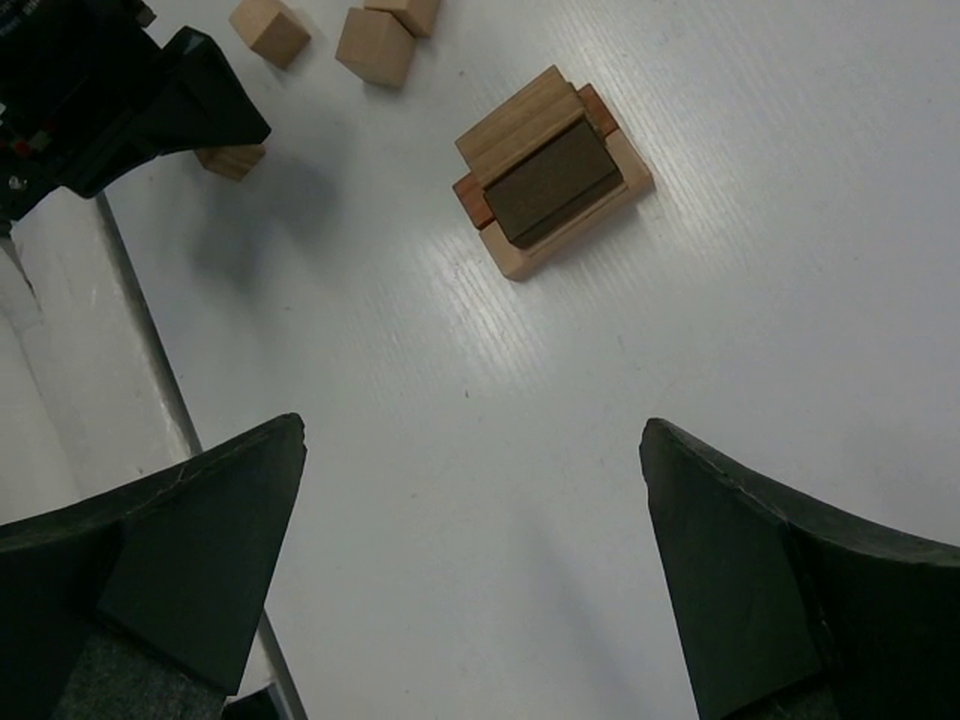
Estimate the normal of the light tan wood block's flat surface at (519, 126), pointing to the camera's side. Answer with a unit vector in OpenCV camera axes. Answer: (-0.39, -0.02, -0.92)
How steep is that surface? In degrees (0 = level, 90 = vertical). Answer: 1°.
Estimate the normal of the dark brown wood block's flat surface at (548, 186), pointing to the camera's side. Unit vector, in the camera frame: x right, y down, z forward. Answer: (-0.38, -0.01, -0.92)
